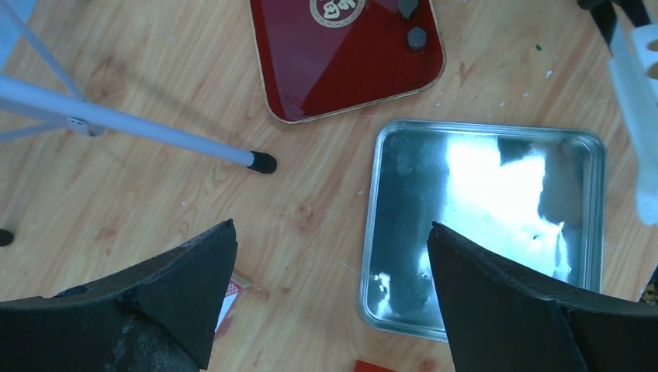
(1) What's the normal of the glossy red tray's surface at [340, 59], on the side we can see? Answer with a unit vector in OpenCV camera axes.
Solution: [-0.22, -0.10, -0.97]
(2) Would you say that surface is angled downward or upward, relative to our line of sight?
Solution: up
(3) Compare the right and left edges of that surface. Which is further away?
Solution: left
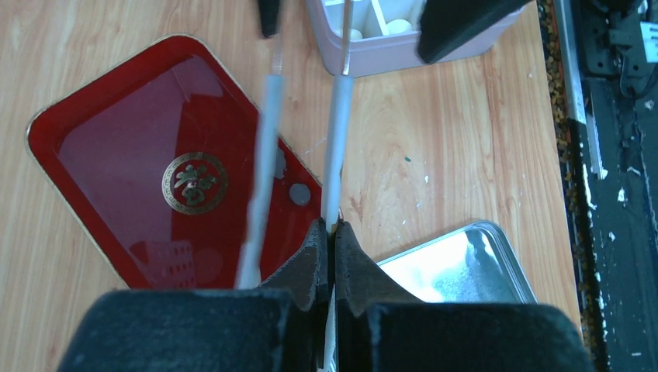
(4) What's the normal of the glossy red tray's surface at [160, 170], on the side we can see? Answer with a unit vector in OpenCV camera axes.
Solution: [0.07, -0.21, -0.97]
